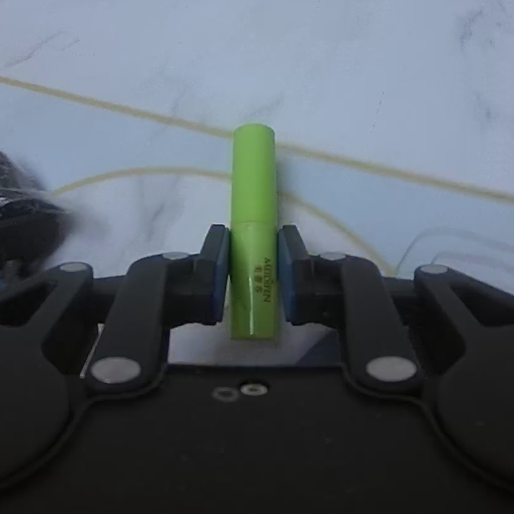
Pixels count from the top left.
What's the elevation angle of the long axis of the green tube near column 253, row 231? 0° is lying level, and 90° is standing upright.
1 degree.

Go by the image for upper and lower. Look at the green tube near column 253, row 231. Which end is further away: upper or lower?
Upper.

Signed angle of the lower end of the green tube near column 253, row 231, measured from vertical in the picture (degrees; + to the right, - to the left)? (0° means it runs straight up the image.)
0

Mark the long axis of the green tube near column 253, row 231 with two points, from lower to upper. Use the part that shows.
column 254, row 338 and column 253, row 124

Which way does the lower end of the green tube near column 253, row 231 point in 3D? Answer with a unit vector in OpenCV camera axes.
(0.01, 0.96, -0.26)

